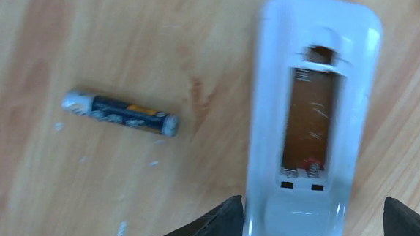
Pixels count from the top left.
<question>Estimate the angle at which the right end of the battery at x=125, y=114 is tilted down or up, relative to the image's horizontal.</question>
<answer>14° down.</answer>
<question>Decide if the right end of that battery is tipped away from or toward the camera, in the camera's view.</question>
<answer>Toward the camera.</answer>
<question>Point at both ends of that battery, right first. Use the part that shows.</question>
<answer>x=178, y=127 and x=63, y=98</answer>
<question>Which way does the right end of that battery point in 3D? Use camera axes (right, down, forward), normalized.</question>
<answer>x=0.97, y=0.24, z=-0.07</answer>
